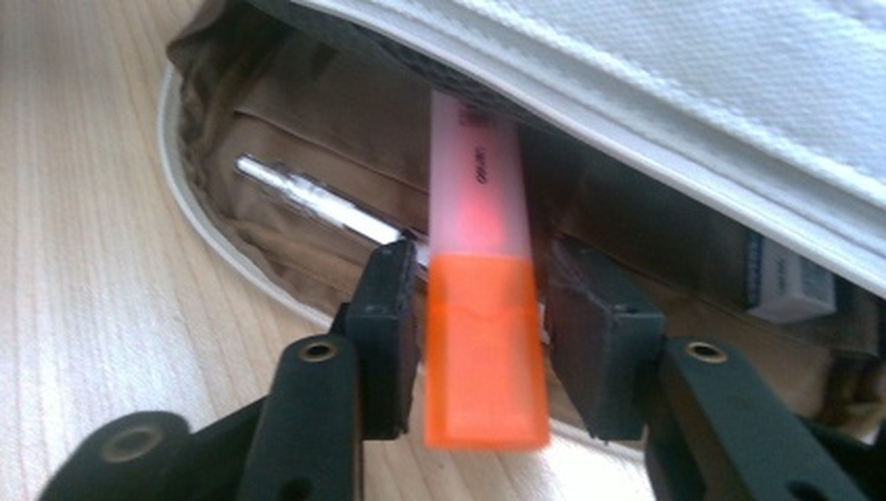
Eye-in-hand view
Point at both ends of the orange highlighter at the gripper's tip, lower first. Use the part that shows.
(486, 449) and (471, 89)
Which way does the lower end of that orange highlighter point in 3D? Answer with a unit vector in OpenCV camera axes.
x=0.00, y=0.87, z=-0.49
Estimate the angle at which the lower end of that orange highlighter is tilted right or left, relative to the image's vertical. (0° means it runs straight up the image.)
2 deg right
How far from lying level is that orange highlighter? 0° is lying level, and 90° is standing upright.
7 deg
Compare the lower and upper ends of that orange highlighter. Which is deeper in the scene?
Upper
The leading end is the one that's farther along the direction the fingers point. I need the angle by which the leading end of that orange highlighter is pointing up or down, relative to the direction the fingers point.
43 deg up
